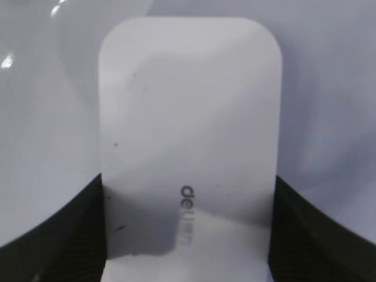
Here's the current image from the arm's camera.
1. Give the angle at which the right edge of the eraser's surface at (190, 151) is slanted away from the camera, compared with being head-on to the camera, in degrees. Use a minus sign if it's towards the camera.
-1
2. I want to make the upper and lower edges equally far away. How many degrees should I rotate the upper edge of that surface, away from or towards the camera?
turn it 11° away from the camera
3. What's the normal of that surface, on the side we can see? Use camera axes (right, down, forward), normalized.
(-0.02, 0.15, -0.99)
